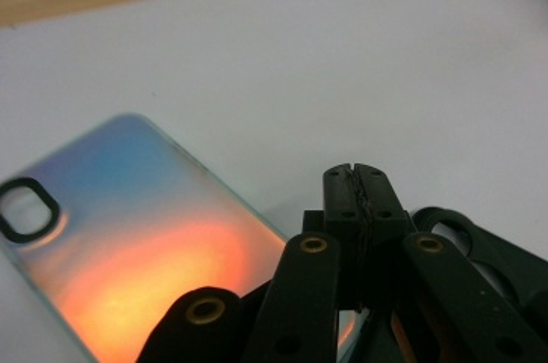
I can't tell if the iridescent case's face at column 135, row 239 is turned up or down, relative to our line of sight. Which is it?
up
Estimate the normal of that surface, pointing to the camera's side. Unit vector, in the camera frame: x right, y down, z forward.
[0.00, -0.52, -0.86]
